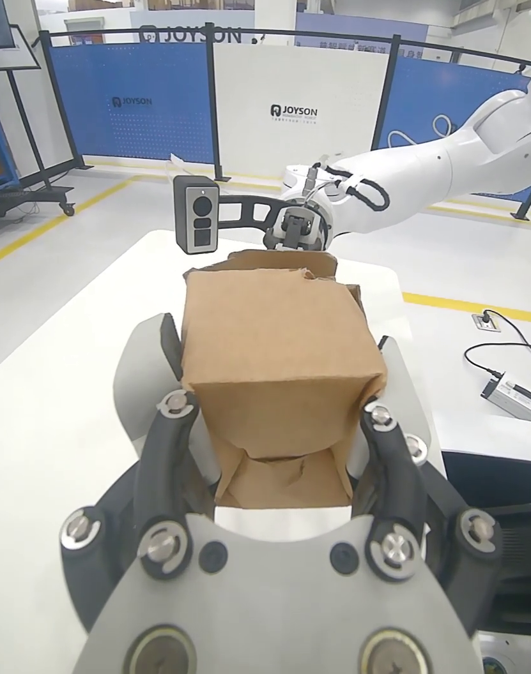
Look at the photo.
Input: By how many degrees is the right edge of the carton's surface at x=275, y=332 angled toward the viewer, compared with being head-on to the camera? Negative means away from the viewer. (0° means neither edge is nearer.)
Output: -2
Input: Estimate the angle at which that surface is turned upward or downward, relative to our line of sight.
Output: Upward by 44 deg
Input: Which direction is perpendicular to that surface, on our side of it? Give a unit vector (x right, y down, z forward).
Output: [0.00, -0.68, -0.73]
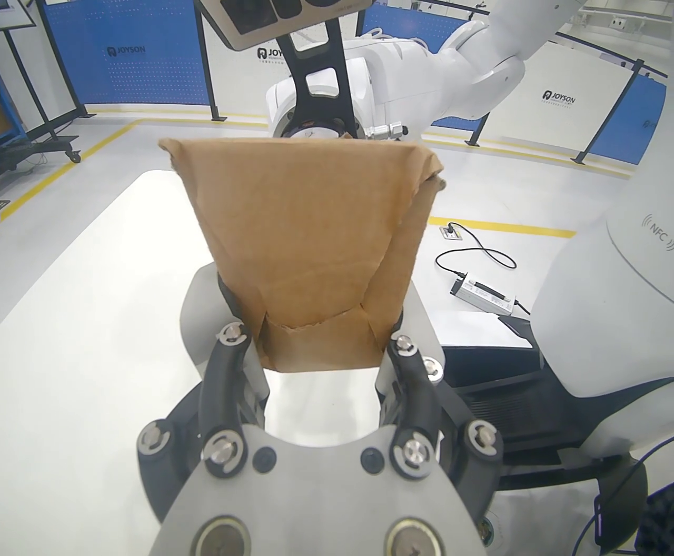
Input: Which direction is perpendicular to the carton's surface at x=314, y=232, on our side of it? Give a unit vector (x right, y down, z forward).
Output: [0.07, 0.55, -0.83]
